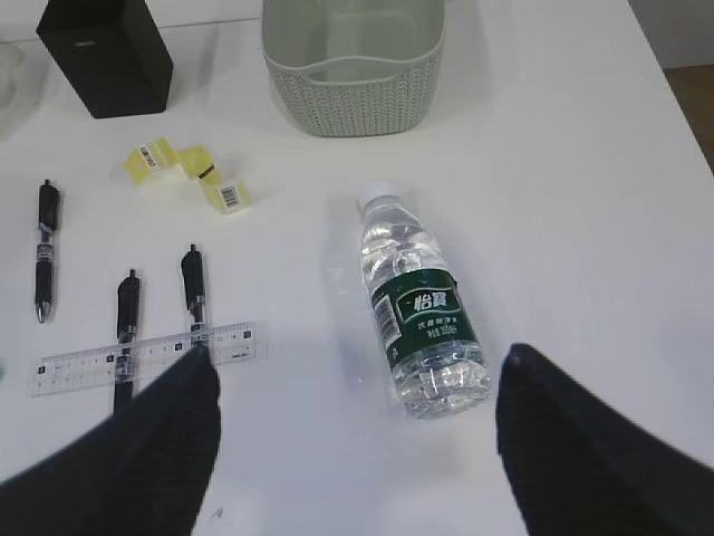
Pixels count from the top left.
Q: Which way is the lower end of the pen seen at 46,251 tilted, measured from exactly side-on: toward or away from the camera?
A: Toward
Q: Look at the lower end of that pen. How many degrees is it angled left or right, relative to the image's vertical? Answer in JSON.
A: {"direction": "left", "degrees": 4}
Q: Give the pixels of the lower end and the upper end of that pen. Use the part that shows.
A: 41,322 and 50,180
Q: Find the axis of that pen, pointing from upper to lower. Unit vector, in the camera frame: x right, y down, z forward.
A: (0.25, 0.82, -0.51)
